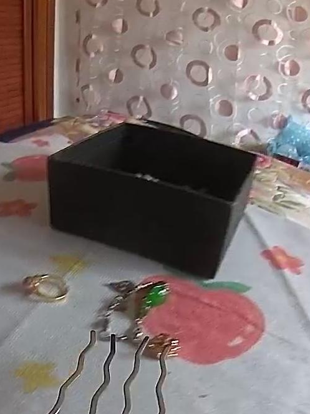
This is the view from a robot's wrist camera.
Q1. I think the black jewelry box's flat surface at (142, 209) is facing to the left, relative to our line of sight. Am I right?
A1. yes

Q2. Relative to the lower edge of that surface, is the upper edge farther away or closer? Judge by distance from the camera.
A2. closer

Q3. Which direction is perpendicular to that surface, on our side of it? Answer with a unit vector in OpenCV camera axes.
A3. x=-0.36, y=0.38, z=-0.85

